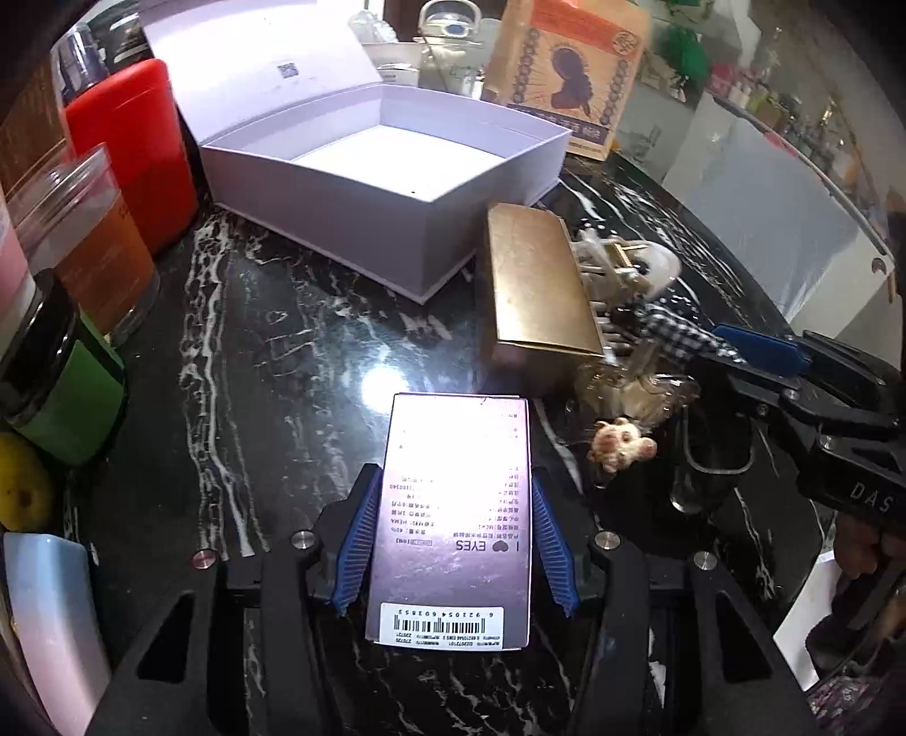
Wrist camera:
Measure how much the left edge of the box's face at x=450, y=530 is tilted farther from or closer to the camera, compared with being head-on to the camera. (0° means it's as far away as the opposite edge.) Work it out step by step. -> Normal (right, down, forward): (0.02, -0.56, -0.83)
Result: closer by 1°
